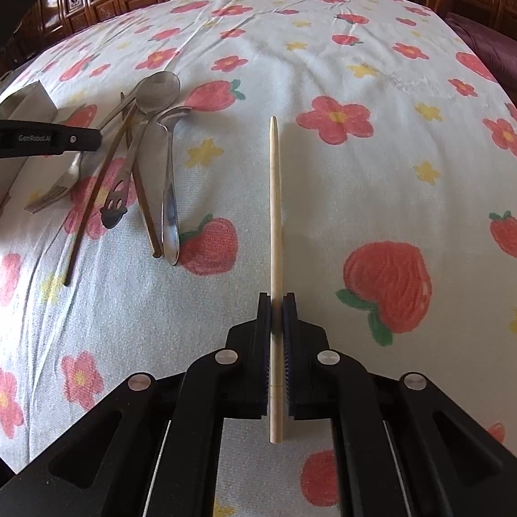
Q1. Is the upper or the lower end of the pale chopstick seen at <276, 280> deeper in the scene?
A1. Upper.

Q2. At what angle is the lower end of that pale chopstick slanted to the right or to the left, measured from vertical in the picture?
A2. 1 degree right.

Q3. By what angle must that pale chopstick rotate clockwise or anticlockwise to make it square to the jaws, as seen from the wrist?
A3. Turn it 1 degree clockwise.

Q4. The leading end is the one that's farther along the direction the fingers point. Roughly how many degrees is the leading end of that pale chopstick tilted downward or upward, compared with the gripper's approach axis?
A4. 47 degrees up.

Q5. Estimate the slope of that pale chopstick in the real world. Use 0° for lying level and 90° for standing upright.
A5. 1 degree.

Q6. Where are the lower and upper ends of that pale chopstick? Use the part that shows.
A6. <278, 443> and <274, 116>

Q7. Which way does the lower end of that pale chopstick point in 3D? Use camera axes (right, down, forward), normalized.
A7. x=-0.02, y=0.92, z=-0.40

